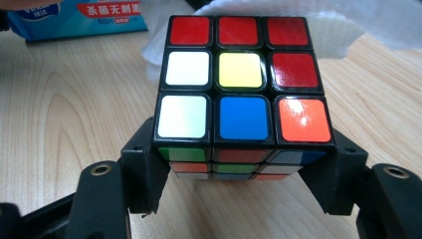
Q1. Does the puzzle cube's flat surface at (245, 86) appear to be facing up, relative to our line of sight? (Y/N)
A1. Y

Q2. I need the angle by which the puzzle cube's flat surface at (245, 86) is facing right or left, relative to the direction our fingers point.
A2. 0°

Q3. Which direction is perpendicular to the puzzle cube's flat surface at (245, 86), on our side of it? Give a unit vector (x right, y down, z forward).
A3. x=0.01, y=-0.43, z=-0.90

